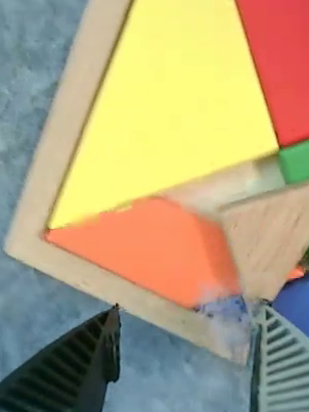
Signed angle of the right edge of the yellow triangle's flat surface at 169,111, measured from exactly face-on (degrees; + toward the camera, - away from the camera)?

7

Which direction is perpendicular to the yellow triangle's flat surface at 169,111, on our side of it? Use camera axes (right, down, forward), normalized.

(-0.16, 0.22, -0.96)

